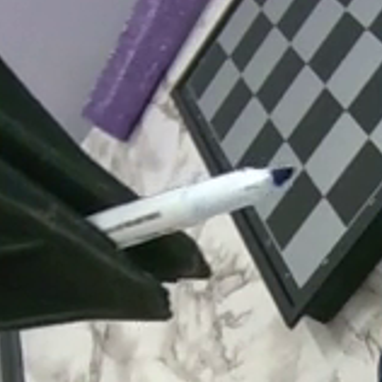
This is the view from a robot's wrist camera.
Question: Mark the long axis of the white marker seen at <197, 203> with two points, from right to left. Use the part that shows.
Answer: <294, 172> and <97, 236>

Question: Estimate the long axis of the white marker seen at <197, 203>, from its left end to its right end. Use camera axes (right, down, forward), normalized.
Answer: x=0.64, y=-0.24, z=-0.73

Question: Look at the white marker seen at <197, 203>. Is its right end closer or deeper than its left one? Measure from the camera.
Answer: closer

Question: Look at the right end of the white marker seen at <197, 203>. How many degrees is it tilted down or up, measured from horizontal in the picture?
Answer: 18 degrees up

